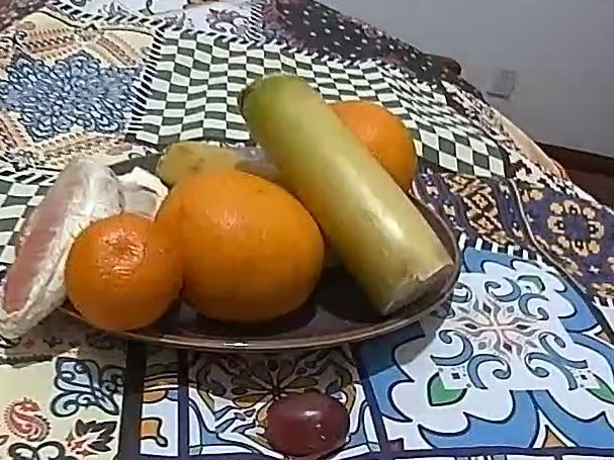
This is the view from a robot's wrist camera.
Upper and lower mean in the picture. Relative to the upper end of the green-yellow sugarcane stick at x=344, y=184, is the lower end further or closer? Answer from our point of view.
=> Closer.
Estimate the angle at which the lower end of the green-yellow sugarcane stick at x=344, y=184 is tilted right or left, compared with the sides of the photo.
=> Right by 36 deg.
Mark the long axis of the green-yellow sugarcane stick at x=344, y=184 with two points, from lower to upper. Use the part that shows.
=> x=420, y=297 and x=261, y=77
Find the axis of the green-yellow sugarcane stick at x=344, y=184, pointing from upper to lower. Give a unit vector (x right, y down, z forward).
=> x=0.48, y=0.75, z=-0.46
